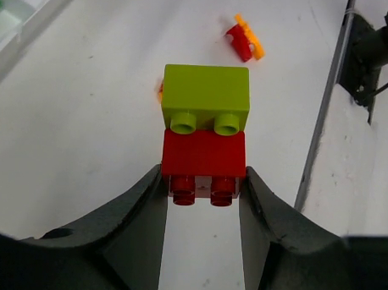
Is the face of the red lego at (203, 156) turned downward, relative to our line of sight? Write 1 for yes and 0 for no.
0

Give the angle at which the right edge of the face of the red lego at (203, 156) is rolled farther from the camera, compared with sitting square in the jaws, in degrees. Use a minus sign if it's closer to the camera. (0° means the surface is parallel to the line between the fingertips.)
4

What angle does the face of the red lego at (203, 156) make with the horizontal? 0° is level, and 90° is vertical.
29 degrees

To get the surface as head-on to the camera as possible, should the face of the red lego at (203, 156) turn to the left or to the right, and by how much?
turn it 2 degrees left

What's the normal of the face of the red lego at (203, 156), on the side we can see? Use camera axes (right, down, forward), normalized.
[0.00, -0.34, -0.94]

